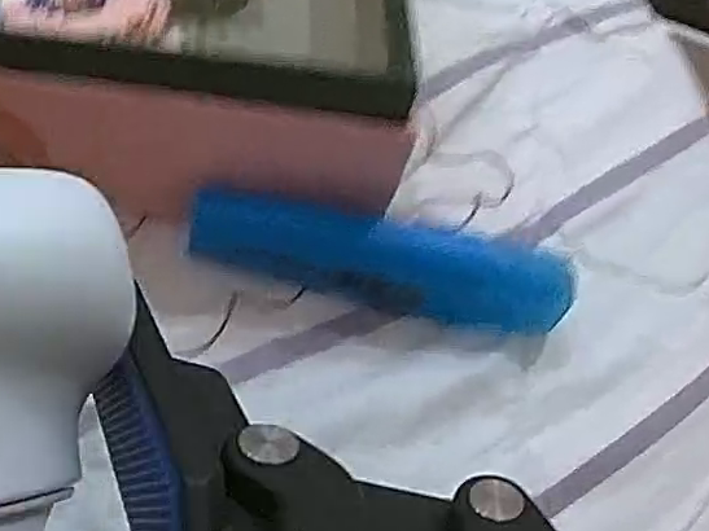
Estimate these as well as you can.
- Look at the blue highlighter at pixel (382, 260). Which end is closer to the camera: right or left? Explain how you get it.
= Ends: left (190, 213); right (571, 305)
Axis, right to left (right, down, forward): x=-0.96, y=-0.24, z=-0.12
Result: The left end.
